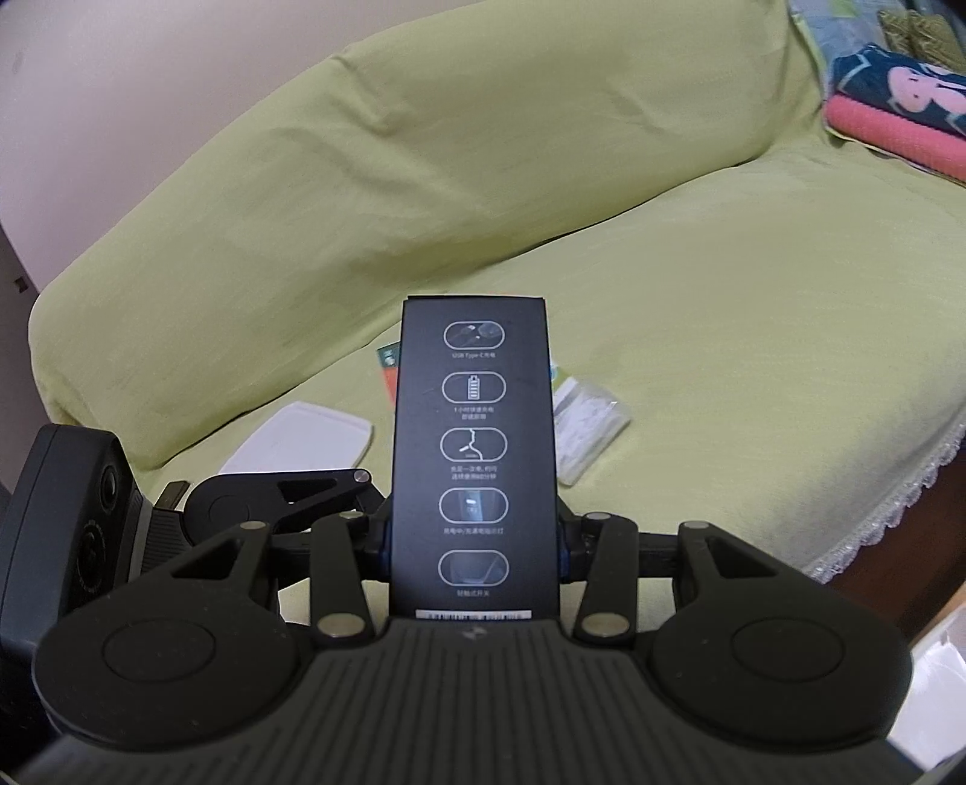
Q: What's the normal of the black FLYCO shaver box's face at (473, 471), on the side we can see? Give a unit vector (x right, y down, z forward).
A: (0.02, -0.38, -0.92)
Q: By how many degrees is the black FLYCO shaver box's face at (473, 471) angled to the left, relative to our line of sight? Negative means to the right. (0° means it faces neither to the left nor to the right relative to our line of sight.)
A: 0
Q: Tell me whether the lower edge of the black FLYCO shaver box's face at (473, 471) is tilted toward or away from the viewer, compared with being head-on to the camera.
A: Toward the viewer.
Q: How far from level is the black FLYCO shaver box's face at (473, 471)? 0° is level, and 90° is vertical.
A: 36 deg.
